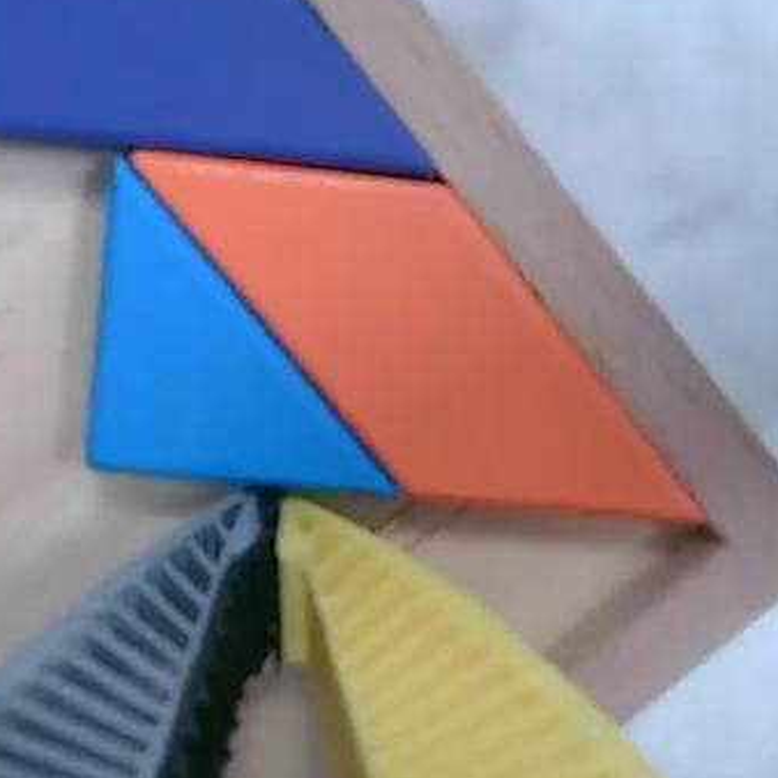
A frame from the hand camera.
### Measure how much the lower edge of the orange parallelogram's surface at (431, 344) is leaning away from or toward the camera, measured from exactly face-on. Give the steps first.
Normal (right, down, forward): [0.11, 0.13, -0.98]
Result: 5 deg away

